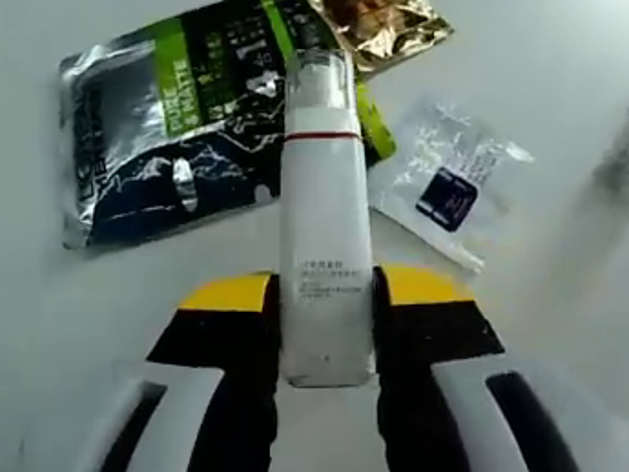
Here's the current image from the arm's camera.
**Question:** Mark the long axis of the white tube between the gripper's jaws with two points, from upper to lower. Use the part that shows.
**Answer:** (x=316, y=51) and (x=330, y=386)

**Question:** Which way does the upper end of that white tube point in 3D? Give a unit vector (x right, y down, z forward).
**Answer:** (-0.03, -0.96, 0.26)

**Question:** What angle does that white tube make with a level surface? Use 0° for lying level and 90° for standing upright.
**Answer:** 5°

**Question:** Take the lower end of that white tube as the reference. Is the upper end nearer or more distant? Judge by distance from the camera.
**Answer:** more distant

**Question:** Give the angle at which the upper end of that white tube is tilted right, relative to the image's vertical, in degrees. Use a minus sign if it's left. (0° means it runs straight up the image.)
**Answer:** -2

